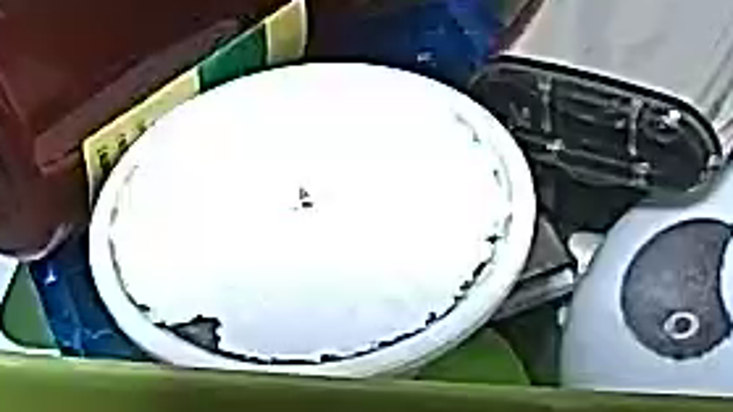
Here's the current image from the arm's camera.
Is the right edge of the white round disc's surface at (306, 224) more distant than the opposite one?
No
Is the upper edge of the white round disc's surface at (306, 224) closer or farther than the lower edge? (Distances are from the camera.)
Farther
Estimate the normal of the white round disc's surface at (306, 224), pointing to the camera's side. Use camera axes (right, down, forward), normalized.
(-0.10, -0.68, -0.72)
